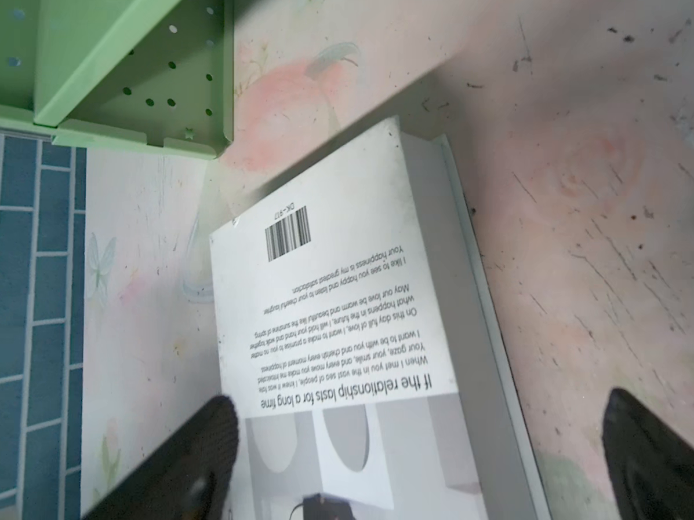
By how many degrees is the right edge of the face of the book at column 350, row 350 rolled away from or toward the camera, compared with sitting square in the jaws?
Toward by 39°.
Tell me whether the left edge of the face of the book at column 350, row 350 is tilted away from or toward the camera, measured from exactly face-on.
Away.
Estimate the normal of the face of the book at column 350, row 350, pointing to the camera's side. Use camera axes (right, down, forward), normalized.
[-0.74, 0.05, -0.67]
